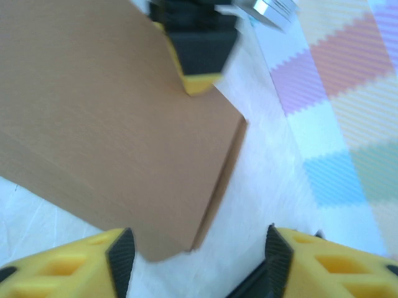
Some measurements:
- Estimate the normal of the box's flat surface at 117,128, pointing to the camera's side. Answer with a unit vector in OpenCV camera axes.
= x=0.62, y=-0.25, z=-0.75
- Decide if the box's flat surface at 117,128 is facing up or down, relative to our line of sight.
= Up
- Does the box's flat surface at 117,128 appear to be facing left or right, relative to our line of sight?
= Right
